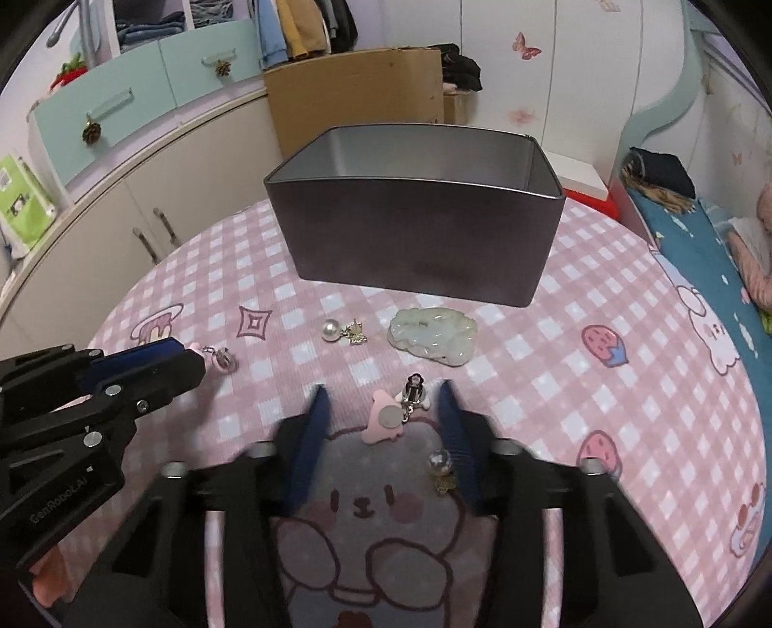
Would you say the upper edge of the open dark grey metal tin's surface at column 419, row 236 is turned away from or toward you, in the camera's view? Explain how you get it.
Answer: Normal (right, down, forward): [-0.24, 0.77, -0.59]
Result: toward me
